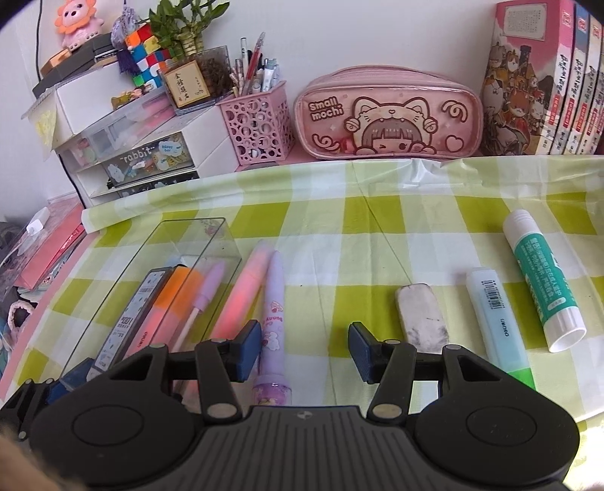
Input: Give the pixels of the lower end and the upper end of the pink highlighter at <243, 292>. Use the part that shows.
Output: <219, 342> and <268, 242>
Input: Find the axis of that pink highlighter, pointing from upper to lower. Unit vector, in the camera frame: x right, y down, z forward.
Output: x=-0.25, y=0.64, z=-0.72
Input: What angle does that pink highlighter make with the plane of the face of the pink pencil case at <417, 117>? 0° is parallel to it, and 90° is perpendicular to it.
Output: 81 degrees
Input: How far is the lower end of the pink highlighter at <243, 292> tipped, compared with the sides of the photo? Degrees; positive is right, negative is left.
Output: -26
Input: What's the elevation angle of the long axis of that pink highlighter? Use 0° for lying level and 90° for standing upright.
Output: 3 degrees
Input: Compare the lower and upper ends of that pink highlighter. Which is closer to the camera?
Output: the lower end
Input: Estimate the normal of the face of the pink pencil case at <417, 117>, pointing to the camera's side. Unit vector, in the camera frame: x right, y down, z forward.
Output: x=-0.10, y=0.63, z=-0.77
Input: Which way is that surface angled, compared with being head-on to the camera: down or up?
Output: down
